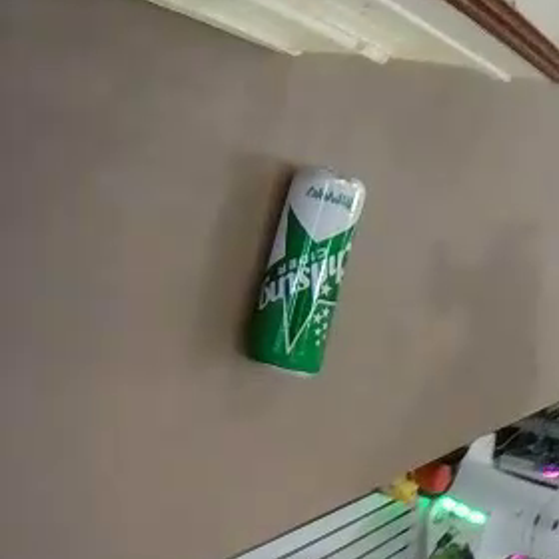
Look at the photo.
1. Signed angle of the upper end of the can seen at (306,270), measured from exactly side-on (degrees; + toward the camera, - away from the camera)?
4
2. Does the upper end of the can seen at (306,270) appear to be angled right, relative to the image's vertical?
Yes
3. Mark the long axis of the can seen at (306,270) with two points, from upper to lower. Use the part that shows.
(335,172) and (281,368)
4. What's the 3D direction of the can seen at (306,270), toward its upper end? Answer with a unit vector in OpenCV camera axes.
[0.26, -0.96, -0.08]
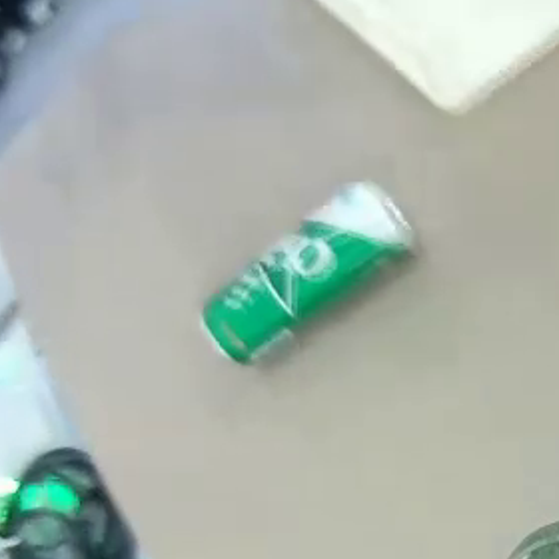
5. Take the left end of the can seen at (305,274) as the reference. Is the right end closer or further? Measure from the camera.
Closer
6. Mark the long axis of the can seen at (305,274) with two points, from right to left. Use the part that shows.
(396,206) and (217,346)
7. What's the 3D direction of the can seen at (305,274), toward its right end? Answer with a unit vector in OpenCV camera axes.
[0.76, -0.60, -0.25]
